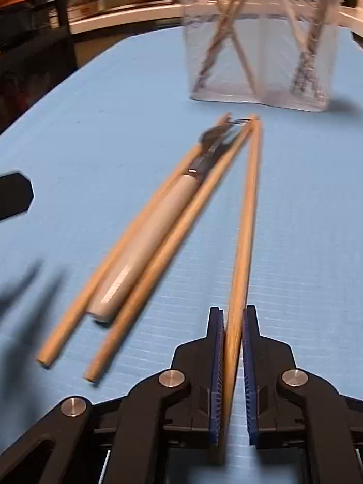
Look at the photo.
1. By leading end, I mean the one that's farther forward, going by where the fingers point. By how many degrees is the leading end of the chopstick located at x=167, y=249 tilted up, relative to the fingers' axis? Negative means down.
33
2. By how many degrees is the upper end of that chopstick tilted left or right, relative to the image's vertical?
Right by 32°
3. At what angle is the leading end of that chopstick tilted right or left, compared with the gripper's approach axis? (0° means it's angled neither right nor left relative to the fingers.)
Right by 23°
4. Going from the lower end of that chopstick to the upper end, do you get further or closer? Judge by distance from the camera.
Further
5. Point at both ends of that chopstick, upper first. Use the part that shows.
x=252, y=122 and x=89, y=381
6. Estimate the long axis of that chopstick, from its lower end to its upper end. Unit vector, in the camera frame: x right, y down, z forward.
[0.43, -0.70, 0.57]
